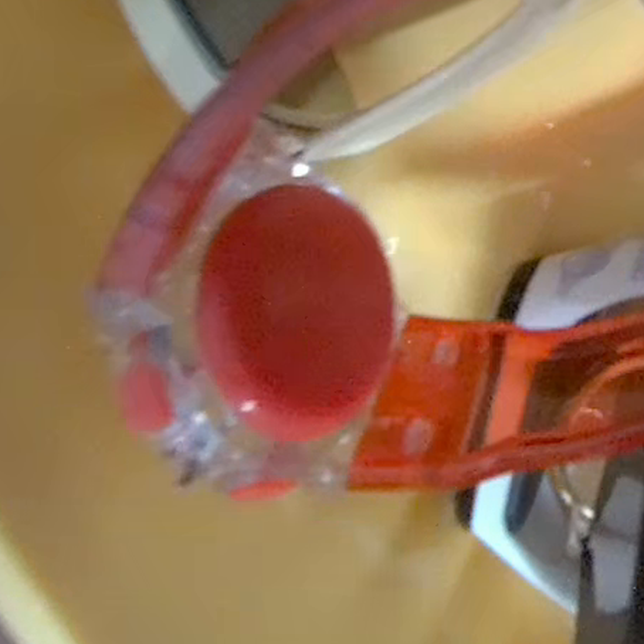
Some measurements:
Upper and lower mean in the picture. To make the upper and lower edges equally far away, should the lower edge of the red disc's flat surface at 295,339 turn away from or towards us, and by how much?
turn it away from us by 2 deg

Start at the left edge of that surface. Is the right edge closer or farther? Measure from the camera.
farther

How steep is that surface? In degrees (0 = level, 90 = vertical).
66 deg

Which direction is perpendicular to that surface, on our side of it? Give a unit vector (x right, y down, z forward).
[0.49, -0.05, -0.87]

